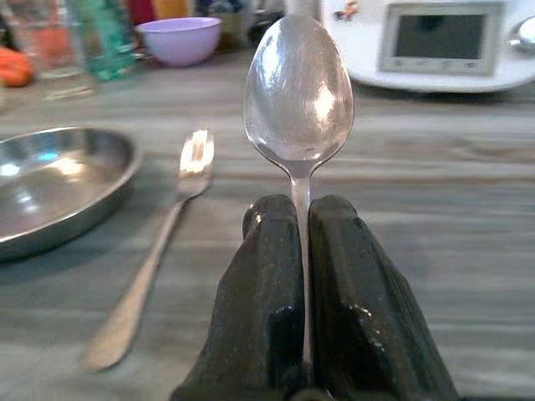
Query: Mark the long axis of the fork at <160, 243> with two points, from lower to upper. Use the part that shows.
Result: <98, 372> and <213, 134>
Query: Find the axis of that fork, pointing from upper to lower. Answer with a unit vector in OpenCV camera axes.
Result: x=-0.08, y=0.60, z=-0.80
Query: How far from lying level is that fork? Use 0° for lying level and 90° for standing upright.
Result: 1°
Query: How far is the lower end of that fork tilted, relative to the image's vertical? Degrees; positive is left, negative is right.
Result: 26
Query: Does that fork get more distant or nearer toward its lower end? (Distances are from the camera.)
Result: nearer
